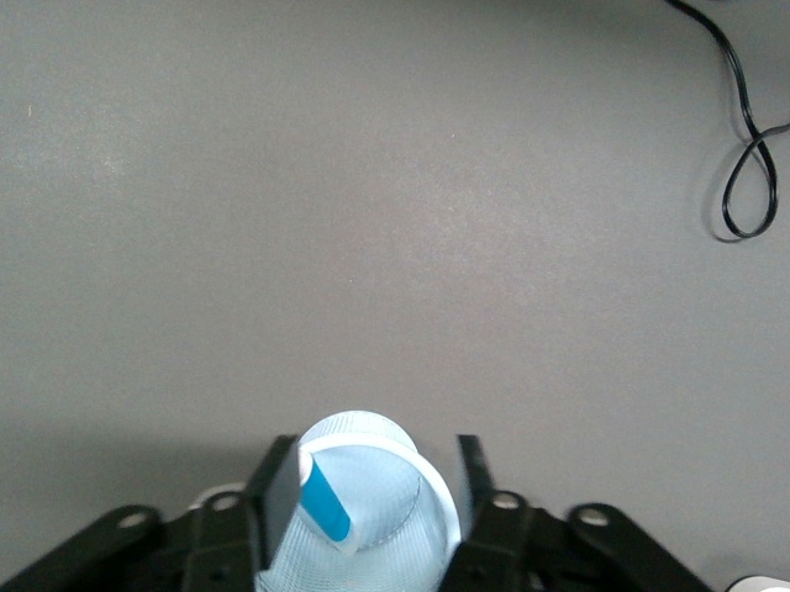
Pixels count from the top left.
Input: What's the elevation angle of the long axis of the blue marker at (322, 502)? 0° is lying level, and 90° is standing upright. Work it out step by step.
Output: Ends: upper (295, 452); lower (351, 554)
Axis, lower to upper (right, down, forward): (-0.09, -0.69, -0.71)
Up: (0.10, -0.09, -0.99)
Result: 49°.
